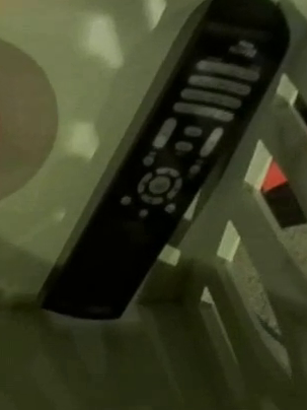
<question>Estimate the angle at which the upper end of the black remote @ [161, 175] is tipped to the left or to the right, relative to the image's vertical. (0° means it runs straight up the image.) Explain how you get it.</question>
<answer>Ends: upper [270, 0]; lower [69, 323]
Result: 32 degrees to the right.</answer>
